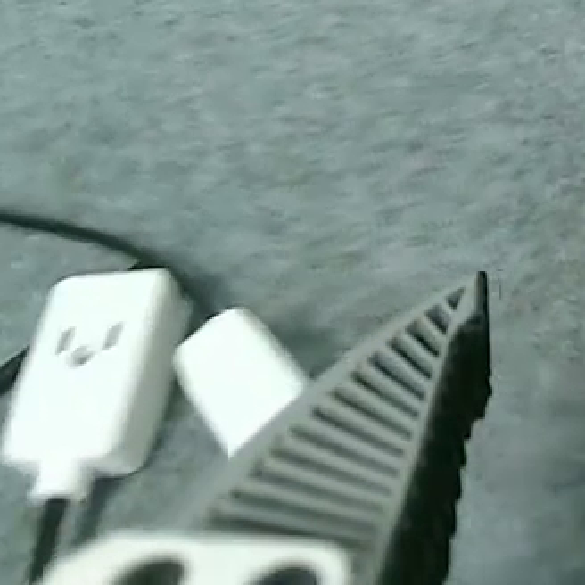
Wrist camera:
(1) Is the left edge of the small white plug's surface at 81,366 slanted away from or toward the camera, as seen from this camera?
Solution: Away
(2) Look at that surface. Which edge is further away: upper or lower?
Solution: Upper
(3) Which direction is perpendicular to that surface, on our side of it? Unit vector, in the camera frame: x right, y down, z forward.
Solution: (-0.27, -0.49, -0.83)
